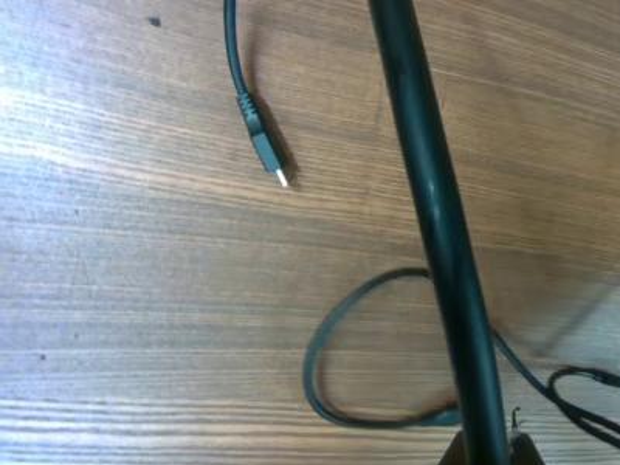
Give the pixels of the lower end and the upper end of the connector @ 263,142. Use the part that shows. 285,187 and 240,94
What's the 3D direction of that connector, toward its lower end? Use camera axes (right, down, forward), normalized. [0.40, 0.91, 0.13]
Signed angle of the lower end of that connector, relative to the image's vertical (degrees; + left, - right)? -26
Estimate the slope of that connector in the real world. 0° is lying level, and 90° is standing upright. 1°.
